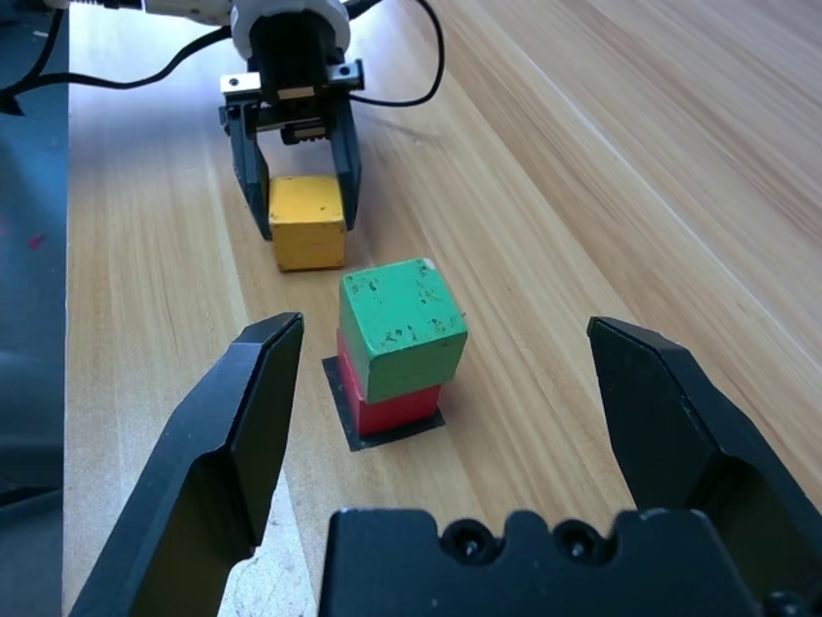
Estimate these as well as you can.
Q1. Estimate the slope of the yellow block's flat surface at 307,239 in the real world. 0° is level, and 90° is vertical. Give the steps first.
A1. Normal (right, down, forward): (0.19, 0.74, -0.64)
Up: (0.11, -0.57, -0.81)
Result: 83 deg

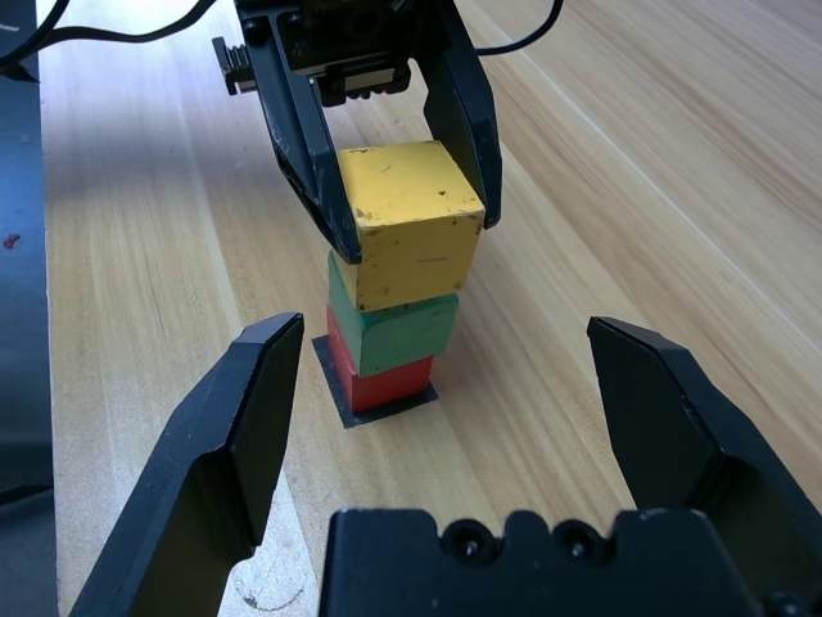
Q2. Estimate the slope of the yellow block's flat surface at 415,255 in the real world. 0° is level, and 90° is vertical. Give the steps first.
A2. Normal (right, down, forward): (0.33, 0.69, -0.64)
Up: (0.12, -0.56, -0.82)
Result: 80 deg

